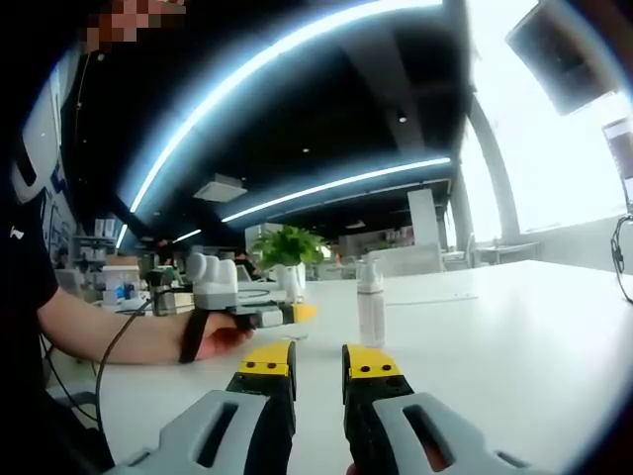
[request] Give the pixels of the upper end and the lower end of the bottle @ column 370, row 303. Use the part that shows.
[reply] column 368, row 260 and column 372, row 347
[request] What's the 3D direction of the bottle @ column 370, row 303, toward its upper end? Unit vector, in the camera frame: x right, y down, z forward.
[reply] (-0.07, -0.99, 0.11)
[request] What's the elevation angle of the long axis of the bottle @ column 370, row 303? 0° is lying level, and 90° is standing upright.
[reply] 89°
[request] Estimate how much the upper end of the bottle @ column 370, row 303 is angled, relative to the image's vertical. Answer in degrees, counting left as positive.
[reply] 3
